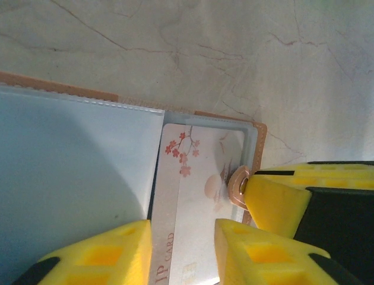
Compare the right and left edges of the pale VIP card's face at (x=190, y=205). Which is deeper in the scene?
the right edge
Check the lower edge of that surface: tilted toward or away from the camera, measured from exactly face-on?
away from the camera
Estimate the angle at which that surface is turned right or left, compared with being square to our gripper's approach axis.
38 degrees right
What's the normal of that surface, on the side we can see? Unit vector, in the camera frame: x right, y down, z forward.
(0.63, 0.18, -0.76)
